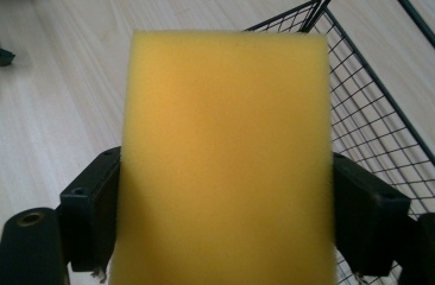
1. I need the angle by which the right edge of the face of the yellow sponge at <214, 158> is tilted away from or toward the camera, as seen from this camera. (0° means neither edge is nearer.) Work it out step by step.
Normal (right, down, forward): [0.08, -0.11, -0.99]
Result: 4 deg away
